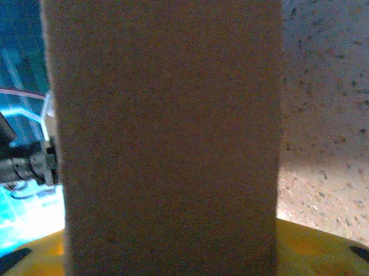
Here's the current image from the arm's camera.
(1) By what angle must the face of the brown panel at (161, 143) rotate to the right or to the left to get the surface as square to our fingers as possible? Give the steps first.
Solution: Normal (right, down, forward): x=0.12, y=0.14, z=-0.98
Fingers: x=0.01, y=-0.43, z=0.90
Result: turn it 8° to the left
